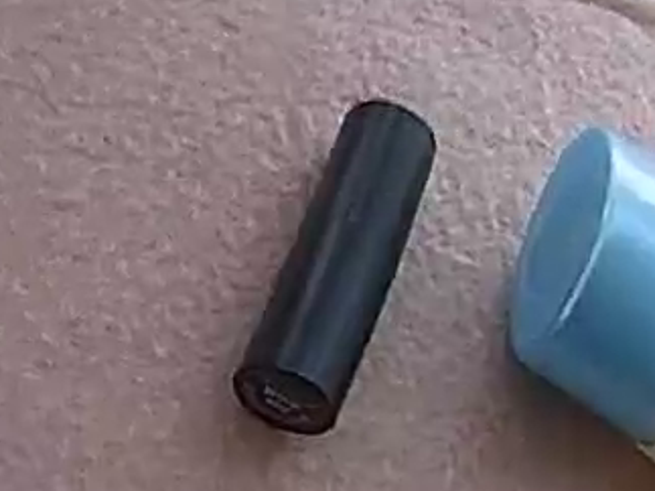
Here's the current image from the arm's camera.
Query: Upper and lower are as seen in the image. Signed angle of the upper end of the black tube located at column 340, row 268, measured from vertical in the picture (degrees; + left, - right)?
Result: -20
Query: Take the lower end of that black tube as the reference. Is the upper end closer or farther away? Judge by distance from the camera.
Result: farther away
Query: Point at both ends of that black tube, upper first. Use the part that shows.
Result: column 396, row 103 and column 276, row 430
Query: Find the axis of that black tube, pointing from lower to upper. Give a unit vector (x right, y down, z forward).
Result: (0.30, -0.77, 0.56)
